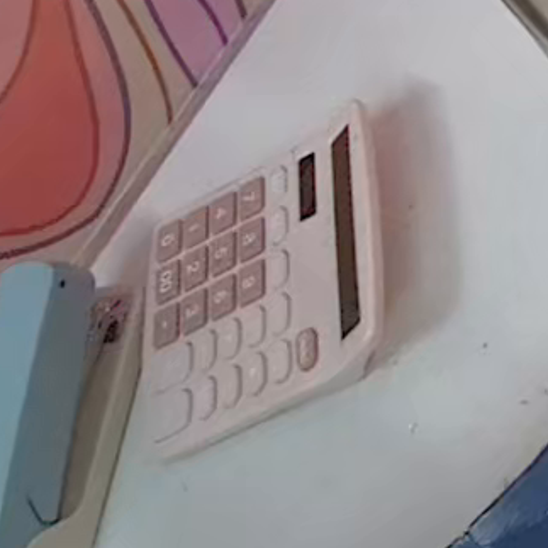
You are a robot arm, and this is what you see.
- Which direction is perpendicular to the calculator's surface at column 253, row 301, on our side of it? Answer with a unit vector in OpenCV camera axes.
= [-0.69, -0.28, -0.67]
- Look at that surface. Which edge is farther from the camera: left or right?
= the left edge
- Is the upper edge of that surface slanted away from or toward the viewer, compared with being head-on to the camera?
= away from the viewer
